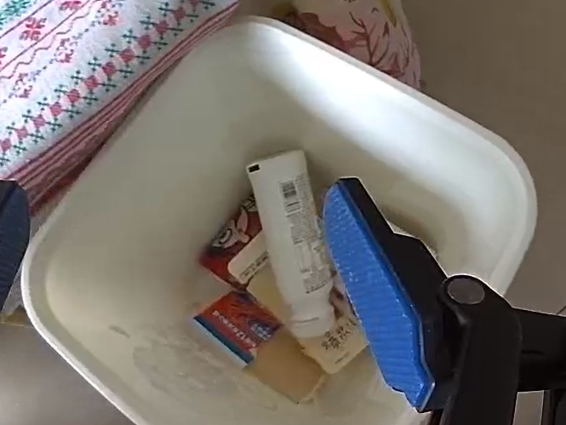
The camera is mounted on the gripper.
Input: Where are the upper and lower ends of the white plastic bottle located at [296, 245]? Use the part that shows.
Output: [274, 154] and [316, 336]
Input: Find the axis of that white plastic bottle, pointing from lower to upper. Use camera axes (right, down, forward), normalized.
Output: x=-0.24, y=-0.96, z=-0.13
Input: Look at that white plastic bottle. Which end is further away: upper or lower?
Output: Lower
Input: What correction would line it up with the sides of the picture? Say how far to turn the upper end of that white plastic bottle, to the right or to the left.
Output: Turn it 13° right
